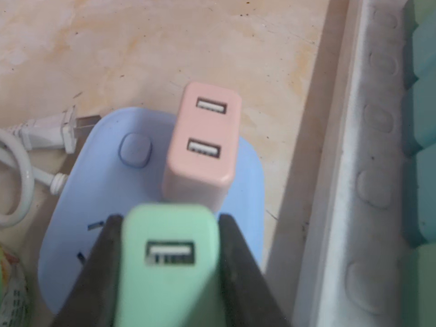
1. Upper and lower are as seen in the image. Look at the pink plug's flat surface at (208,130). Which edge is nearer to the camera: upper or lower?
the lower edge
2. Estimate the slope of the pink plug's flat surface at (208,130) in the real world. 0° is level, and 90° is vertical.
2 deg
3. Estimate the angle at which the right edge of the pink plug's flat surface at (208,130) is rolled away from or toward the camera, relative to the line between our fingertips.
1 deg away from the camera
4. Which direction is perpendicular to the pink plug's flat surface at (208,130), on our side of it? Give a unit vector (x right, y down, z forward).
(0.16, -0.37, -0.92)
